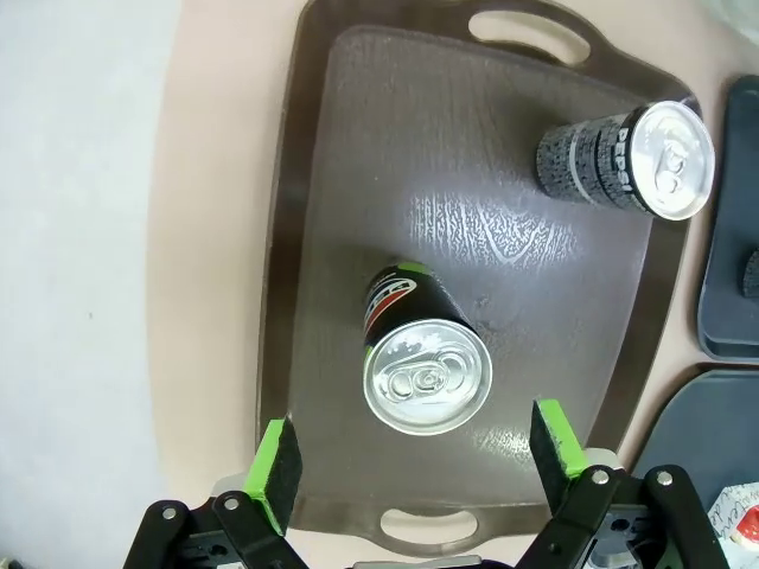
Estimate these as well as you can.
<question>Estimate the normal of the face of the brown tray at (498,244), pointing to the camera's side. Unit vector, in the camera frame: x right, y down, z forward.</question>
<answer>[0.05, 0.26, -0.96]</answer>
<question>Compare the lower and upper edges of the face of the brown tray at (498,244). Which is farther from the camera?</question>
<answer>the lower edge</answer>
